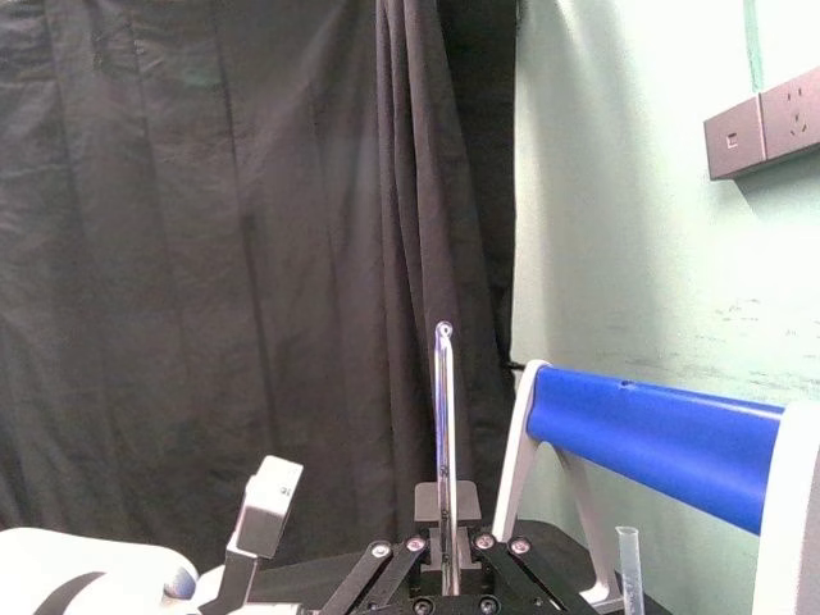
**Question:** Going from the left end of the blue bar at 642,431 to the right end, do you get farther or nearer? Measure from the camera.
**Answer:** nearer

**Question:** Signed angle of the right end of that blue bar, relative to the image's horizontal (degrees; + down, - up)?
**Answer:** 20

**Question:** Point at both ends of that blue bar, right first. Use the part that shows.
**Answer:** 777,479 and 531,391

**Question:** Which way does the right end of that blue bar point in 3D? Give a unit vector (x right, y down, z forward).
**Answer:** (0.25, 0.01, -0.97)

